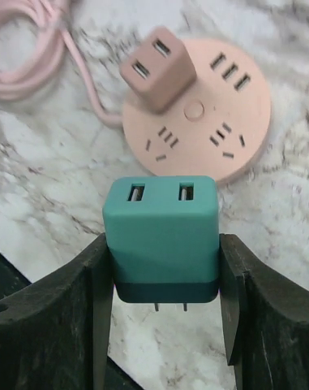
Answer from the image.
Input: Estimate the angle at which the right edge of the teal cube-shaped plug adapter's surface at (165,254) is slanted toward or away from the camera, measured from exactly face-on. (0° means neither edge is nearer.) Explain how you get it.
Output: Normal (right, down, forward): x=-0.07, y=0.44, z=-0.89
Result: toward by 3 degrees
